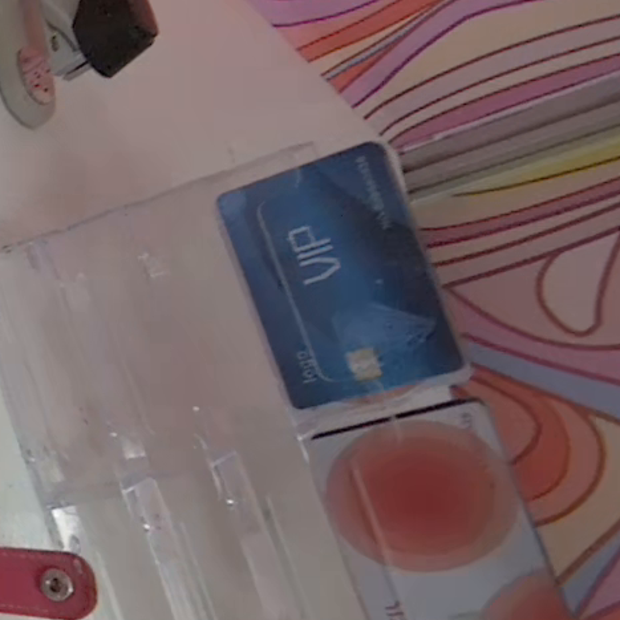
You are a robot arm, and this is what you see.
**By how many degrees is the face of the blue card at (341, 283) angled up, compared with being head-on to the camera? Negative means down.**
-1

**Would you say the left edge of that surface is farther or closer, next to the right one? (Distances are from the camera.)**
closer

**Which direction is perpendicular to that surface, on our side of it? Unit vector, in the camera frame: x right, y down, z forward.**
x=0.19, y=0.03, z=-0.98

